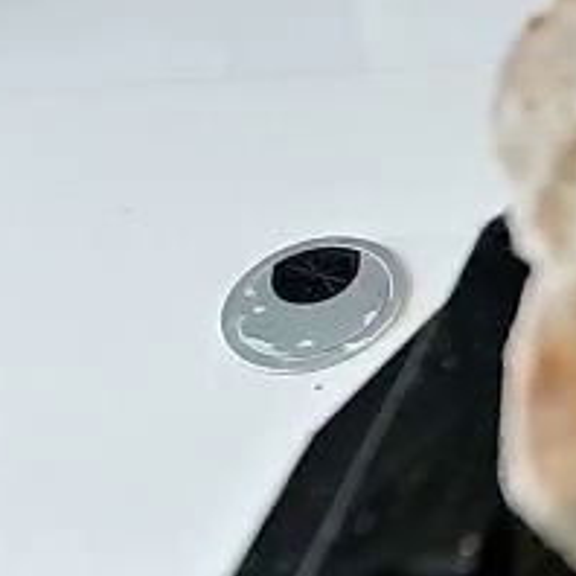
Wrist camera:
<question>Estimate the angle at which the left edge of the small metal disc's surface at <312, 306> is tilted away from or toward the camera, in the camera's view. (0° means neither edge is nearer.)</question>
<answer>Away by 17°.</answer>
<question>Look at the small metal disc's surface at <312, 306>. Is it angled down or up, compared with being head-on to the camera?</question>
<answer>Up.</answer>
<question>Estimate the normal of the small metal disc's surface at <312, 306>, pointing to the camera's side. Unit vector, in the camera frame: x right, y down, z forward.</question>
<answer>[-0.25, -0.61, -0.75]</answer>
